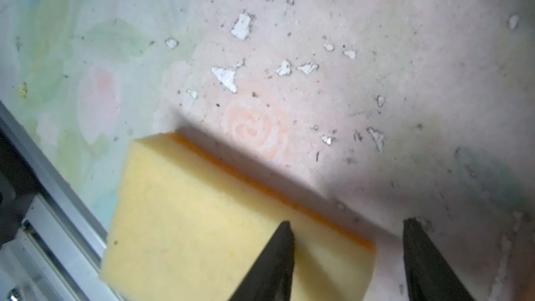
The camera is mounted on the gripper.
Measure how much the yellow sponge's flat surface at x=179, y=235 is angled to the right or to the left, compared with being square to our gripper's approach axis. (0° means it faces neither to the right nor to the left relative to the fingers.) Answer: 14 degrees left.
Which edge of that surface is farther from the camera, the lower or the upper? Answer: Lower.
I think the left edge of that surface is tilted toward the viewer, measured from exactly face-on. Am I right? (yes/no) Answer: No.
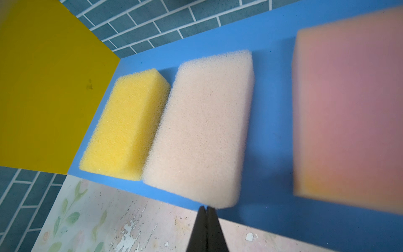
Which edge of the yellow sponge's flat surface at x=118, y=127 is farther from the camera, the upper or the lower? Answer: Upper.
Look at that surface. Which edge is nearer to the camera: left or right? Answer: Right.
